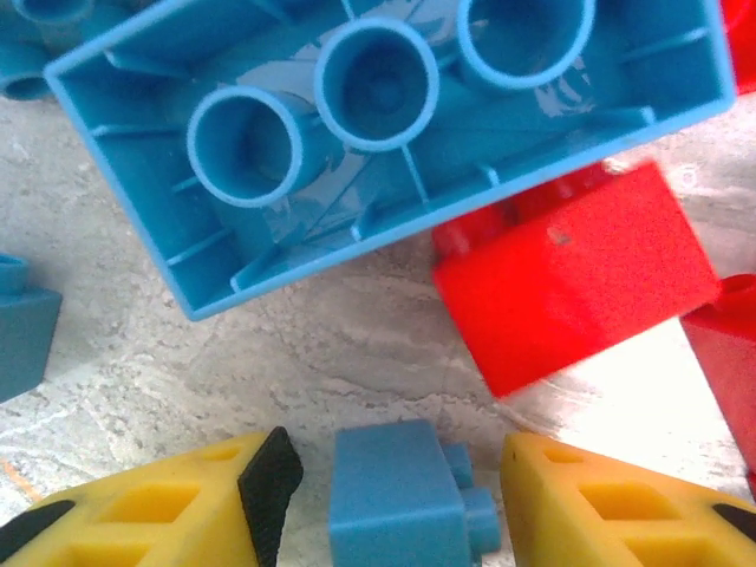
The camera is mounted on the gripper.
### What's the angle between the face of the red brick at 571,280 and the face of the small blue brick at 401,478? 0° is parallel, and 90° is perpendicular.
85°.

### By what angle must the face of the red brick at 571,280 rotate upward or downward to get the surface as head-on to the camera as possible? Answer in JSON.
{"turn": "up", "degrees": 11}

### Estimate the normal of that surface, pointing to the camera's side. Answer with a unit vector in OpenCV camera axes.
[-0.10, 0.19, -0.98]

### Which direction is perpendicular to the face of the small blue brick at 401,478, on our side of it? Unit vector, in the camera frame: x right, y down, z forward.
[-0.13, -0.99, -0.10]

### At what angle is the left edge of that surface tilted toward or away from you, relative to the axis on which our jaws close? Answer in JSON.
{"direction": "away", "degrees": 7}

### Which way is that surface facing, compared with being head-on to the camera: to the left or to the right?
Left.

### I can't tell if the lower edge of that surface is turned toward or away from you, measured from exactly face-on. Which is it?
Toward.

